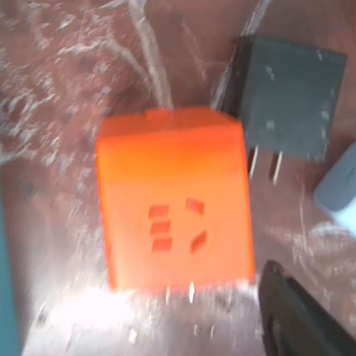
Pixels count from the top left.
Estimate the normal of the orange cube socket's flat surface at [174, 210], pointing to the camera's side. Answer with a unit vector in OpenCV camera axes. (0.15, 0.30, -0.94)
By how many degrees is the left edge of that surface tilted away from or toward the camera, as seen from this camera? Toward the camera by 8°
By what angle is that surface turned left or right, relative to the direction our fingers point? Left by 1°
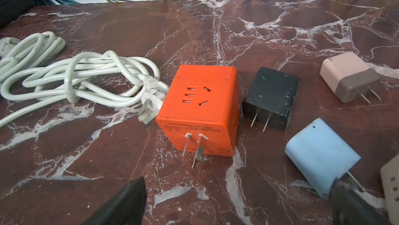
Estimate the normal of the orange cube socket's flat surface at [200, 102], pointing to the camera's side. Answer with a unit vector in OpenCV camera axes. (-0.24, -0.55, -0.80)
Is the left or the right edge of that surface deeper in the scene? The left edge
